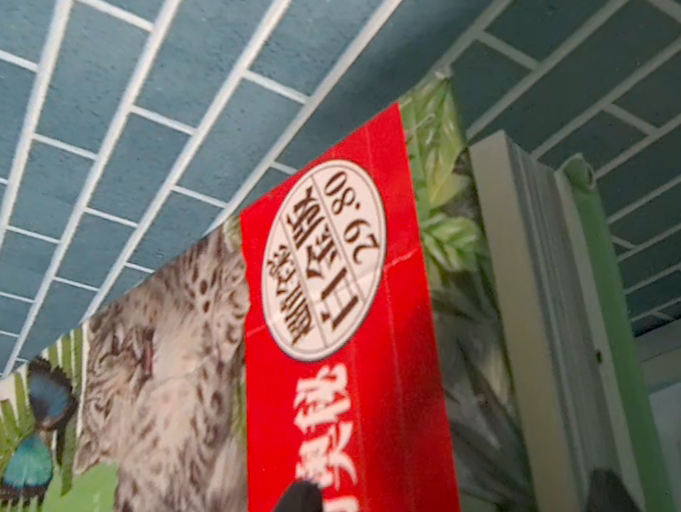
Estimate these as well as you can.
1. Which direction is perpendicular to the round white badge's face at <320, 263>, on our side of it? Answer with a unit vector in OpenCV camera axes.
x=-0.78, y=-0.22, z=-0.59
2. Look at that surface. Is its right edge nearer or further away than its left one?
nearer
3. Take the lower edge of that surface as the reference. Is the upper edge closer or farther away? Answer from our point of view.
farther away
